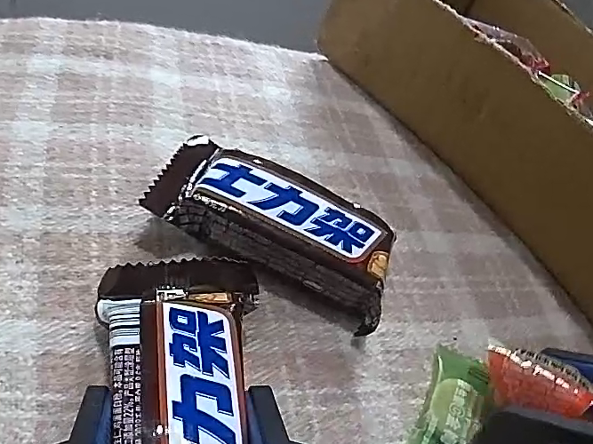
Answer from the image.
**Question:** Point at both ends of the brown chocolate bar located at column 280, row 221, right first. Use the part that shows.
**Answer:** column 399, row 283 and column 159, row 161

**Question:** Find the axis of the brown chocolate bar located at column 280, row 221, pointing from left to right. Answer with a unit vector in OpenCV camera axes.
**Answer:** [0.89, 0.45, 0.01]

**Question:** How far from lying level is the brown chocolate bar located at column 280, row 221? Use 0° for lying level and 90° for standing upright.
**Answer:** 1°

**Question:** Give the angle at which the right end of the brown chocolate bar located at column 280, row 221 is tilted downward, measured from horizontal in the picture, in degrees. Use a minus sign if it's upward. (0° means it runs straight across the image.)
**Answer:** 27

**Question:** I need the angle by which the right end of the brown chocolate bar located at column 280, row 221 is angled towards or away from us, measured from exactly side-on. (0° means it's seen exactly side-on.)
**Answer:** Towards by 1°

